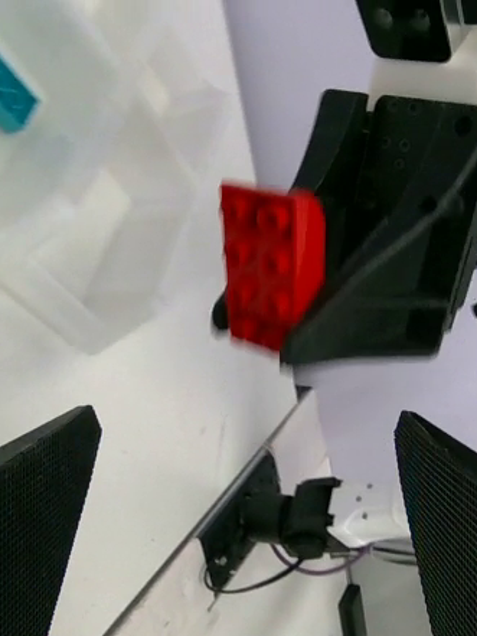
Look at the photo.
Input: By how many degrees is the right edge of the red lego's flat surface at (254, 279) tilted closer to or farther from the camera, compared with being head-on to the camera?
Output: 31° closer.
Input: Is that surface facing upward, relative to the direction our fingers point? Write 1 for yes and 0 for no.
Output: 1
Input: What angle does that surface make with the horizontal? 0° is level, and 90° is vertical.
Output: 84°.
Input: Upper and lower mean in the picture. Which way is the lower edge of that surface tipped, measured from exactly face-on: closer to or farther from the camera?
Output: Farther.
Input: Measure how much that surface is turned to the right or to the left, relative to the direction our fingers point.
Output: 30° left.
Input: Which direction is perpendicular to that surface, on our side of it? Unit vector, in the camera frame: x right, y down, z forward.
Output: x=-0.52, y=0.37, z=-0.77
